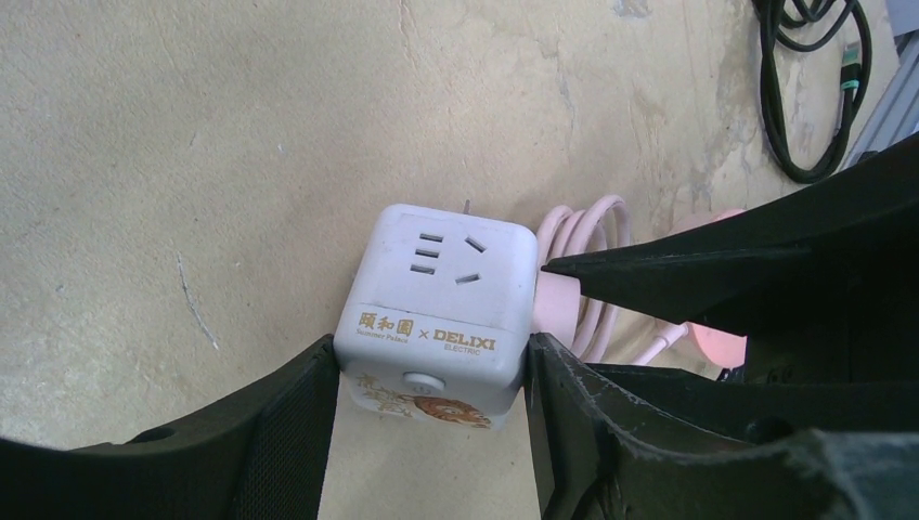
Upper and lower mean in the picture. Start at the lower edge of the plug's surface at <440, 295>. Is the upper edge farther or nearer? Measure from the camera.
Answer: Farther.
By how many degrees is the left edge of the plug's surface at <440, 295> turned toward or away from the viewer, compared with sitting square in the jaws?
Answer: 1 degree toward.
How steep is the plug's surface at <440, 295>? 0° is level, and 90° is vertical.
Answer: 47 degrees.
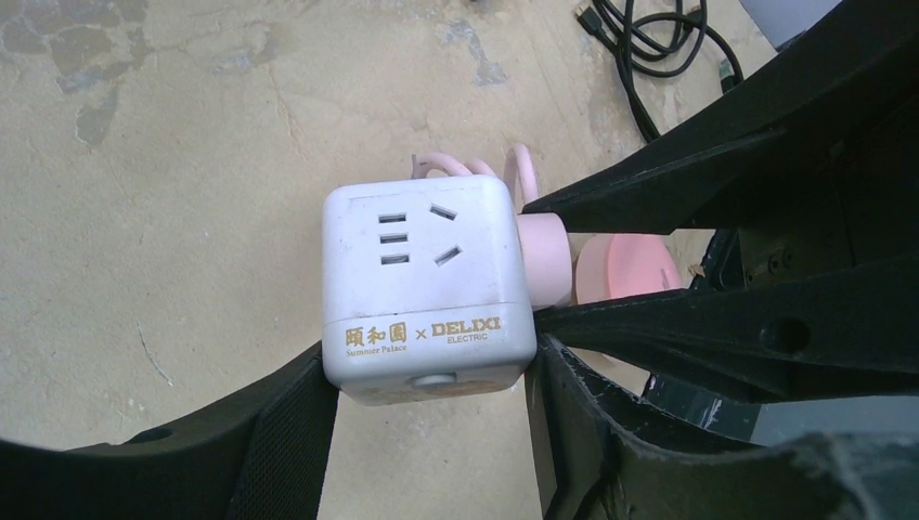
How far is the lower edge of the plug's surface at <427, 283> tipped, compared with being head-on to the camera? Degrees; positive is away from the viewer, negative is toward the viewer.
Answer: -22
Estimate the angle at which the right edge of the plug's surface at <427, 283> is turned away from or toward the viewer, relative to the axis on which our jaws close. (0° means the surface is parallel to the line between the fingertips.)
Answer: 2 degrees away.
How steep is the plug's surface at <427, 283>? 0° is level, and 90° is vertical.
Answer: 26 degrees.
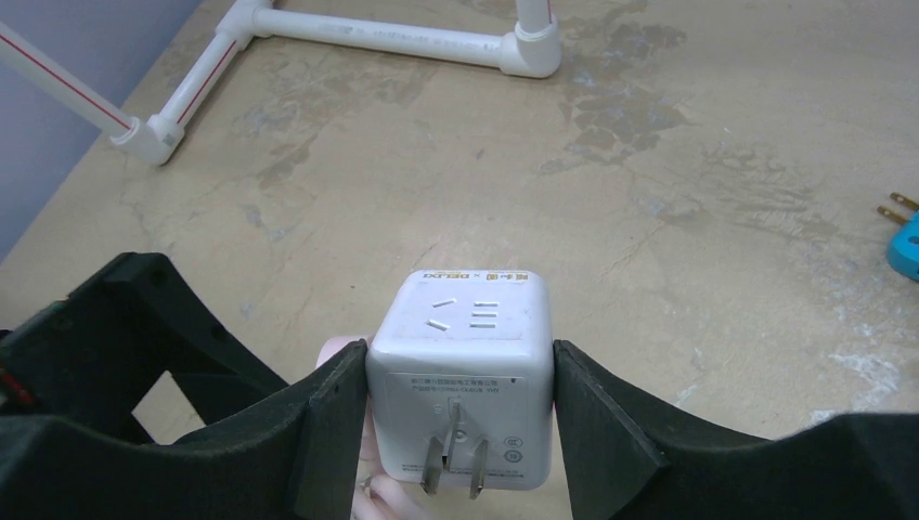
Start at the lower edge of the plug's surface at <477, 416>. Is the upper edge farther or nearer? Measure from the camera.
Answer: Nearer.
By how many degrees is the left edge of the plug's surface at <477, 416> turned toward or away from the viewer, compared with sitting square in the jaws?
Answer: 7 degrees away.
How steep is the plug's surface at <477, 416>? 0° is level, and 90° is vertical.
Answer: 44 degrees.
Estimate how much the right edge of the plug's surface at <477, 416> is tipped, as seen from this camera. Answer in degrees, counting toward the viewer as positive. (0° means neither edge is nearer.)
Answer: 7
